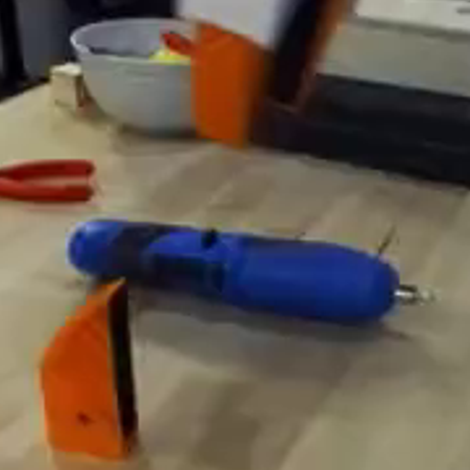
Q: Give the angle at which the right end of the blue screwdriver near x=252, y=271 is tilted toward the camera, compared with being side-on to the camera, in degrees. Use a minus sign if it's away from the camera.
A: 20
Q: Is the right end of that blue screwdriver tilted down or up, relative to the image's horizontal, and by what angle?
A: Down by 9°
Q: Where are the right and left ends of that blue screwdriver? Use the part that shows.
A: x=426, y=300 and x=69, y=240
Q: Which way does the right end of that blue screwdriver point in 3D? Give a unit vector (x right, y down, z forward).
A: (0.93, 0.13, -0.35)
